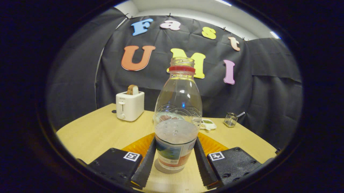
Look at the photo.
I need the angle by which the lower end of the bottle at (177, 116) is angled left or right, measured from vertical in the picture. 7 degrees left.
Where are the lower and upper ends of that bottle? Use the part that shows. (169, 173) and (183, 57)
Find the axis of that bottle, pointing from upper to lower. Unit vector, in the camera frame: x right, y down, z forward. (-0.10, 1.00, -0.02)
